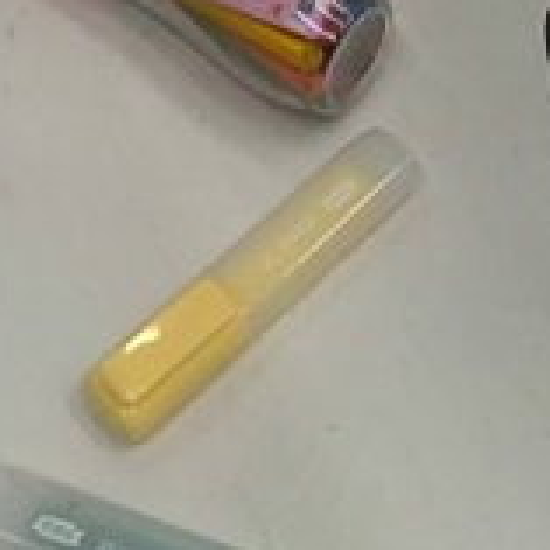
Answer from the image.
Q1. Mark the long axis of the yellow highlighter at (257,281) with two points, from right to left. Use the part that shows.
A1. (406,148) and (100,420)

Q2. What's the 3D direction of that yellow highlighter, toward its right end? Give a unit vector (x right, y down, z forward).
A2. [0.71, -0.61, 0.36]

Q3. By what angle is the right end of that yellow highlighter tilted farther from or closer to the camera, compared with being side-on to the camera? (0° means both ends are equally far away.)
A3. 21 deg farther

